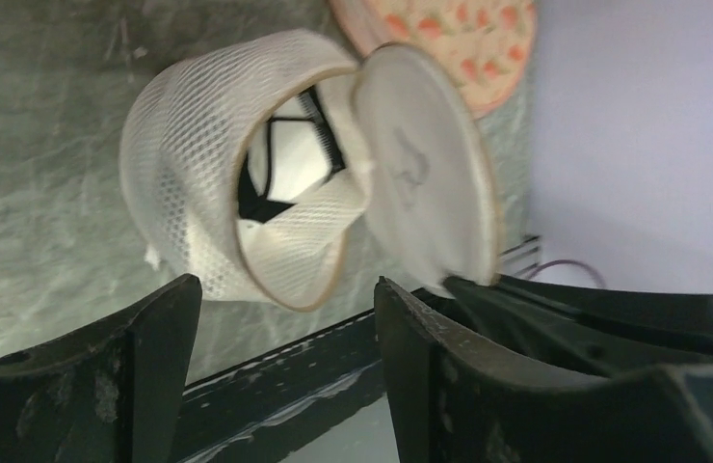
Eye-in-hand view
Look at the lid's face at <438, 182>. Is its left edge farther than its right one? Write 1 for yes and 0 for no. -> 1
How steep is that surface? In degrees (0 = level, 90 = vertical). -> 71 degrees
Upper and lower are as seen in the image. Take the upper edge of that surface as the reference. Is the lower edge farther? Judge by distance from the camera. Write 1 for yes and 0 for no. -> 1
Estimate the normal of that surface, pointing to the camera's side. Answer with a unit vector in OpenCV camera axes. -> x=-0.87, y=0.35, z=-0.35
